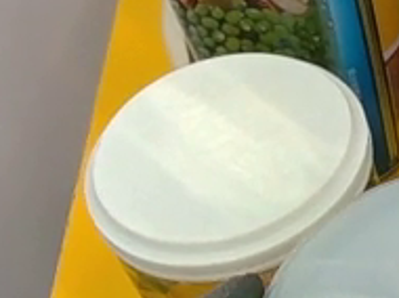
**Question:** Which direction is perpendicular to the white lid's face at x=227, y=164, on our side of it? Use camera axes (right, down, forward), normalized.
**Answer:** [-0.28, -0.67, -0.68]

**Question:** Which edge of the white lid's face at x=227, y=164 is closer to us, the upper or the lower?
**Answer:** Lower

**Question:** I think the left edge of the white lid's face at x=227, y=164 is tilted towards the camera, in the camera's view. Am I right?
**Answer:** No

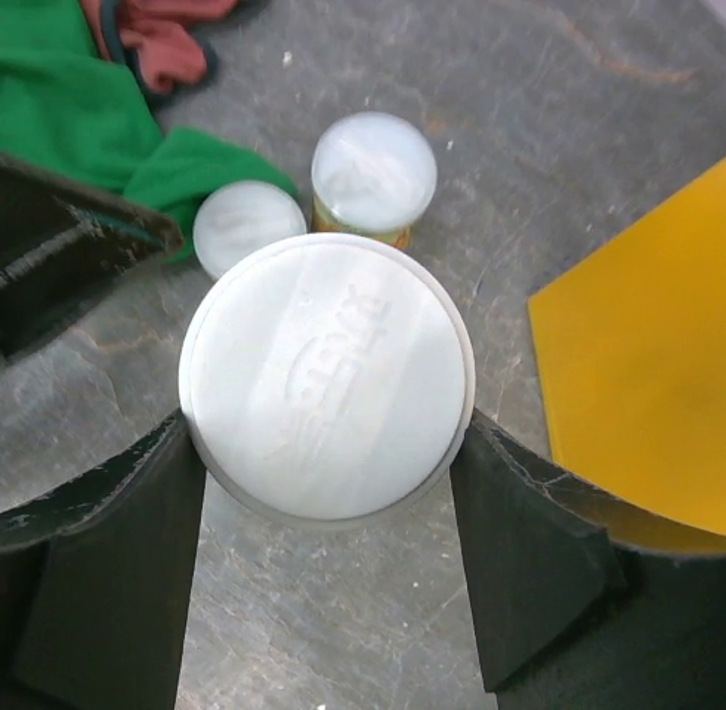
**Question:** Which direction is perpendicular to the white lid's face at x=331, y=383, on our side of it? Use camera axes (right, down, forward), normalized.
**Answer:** [0.05, -0.05, -1.00]

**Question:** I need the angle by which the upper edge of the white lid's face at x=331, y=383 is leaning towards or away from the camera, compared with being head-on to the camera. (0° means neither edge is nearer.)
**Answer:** 0 degrees

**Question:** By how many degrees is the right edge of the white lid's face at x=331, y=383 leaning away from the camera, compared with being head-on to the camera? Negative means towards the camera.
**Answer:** 0

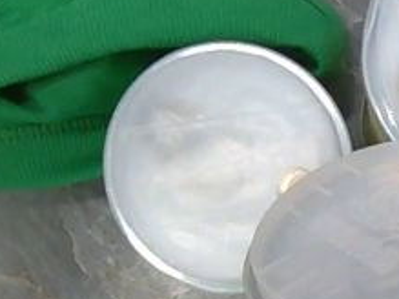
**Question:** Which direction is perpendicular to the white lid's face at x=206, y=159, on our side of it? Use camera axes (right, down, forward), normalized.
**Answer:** [-0.23, -0.21, -0.95]

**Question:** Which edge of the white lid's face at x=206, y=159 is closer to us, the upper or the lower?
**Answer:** Lower

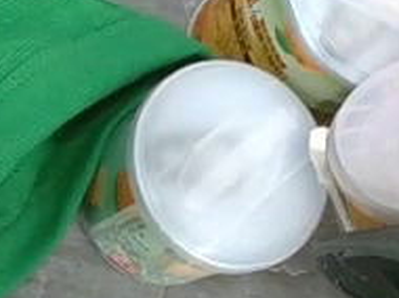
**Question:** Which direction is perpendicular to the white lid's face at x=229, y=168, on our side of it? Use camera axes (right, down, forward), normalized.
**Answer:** [0.36, -0.25, -0.90]

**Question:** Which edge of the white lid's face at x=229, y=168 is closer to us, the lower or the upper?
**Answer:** Lower

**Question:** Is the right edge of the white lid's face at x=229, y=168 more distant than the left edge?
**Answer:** Yes

